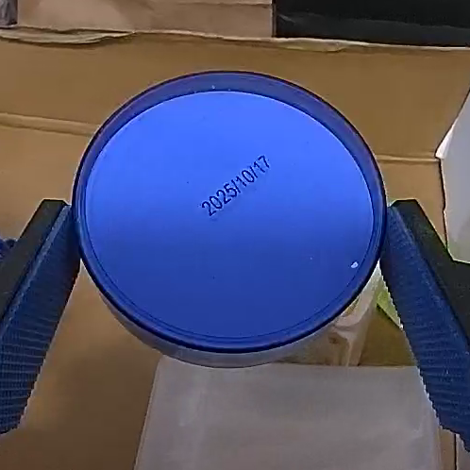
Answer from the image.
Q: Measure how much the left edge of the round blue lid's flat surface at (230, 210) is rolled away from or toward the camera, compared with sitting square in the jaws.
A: toward the camera by 2°
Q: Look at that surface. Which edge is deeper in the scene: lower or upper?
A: the upper edge
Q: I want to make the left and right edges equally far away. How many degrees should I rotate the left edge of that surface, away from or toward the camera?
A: turn it away from the camera by 3°
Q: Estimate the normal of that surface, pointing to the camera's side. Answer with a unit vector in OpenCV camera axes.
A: x=0.05, y=-0.38, z=-0.92
